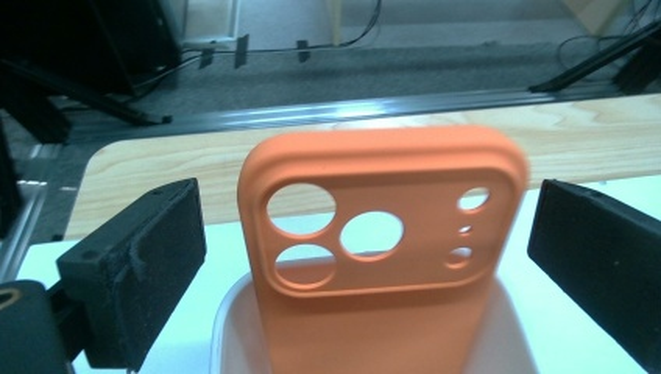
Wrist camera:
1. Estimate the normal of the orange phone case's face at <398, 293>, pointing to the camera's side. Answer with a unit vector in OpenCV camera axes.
(0.05, 0.57, -0.82)
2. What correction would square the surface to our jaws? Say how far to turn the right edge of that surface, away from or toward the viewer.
turn it toward the viewer by 3°
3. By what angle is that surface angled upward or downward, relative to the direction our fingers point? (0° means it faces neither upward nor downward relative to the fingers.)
down by 17°
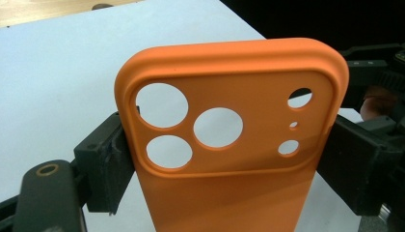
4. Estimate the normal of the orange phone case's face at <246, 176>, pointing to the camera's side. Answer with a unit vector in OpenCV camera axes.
(0.01, 0.47, -0.88)
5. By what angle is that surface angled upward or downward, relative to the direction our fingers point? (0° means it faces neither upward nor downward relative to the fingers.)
down by 11°
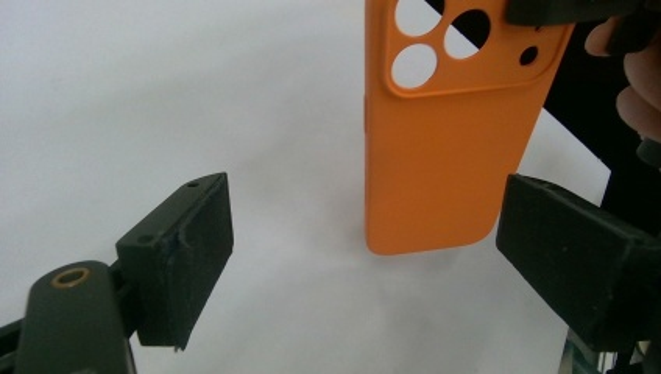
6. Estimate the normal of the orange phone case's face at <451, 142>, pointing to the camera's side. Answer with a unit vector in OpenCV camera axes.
(0.12, 0.67, -0.73)
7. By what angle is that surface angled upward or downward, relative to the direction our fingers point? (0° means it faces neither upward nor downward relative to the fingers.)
down by 25°
